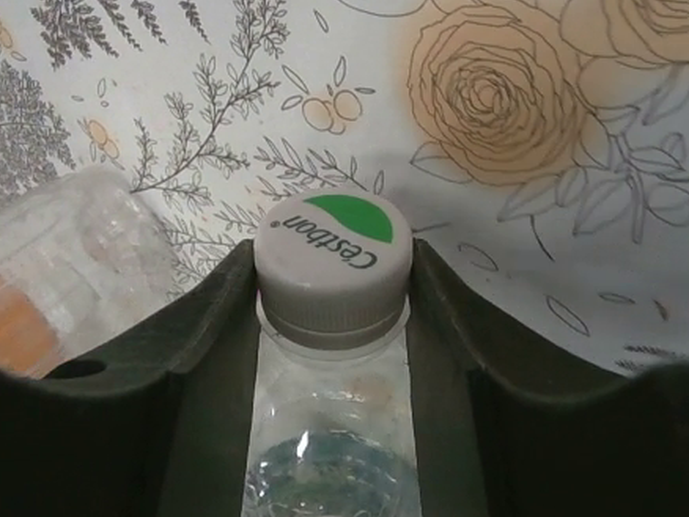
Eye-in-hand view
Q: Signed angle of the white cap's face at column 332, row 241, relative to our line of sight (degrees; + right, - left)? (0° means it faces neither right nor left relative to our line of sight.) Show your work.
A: Normal (right, down, forward): [-0.02, -0.71, -0.71]
Result: -2
